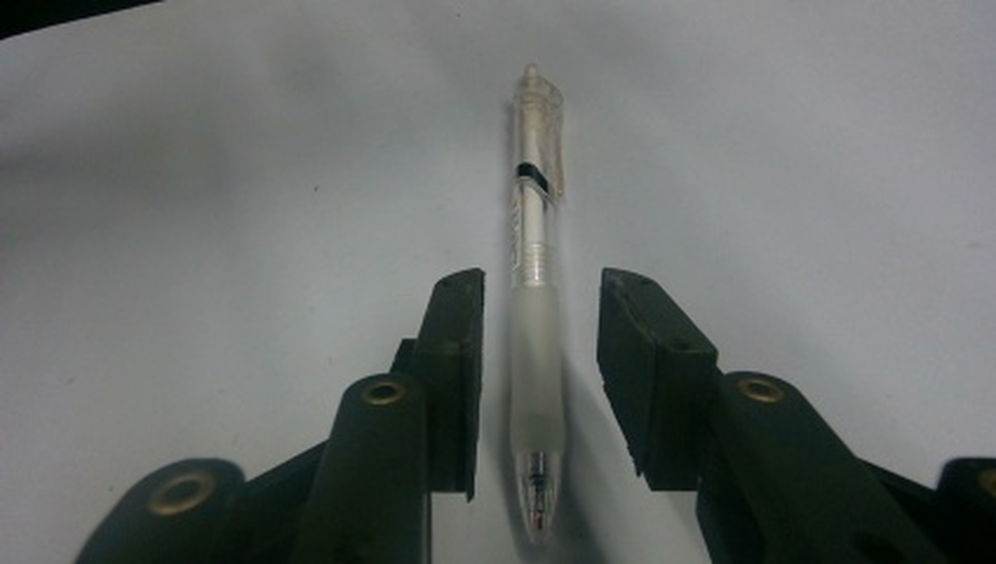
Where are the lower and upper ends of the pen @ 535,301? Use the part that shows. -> 533,544 and 537,66
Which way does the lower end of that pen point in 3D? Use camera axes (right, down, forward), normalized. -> x=-0.05, y=0.83, z=-0.56
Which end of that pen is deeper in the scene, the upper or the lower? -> upper
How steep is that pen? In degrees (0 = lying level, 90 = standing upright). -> 1°
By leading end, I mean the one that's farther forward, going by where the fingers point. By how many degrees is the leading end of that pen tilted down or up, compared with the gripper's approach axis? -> 39° up
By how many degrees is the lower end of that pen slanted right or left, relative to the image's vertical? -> 0°
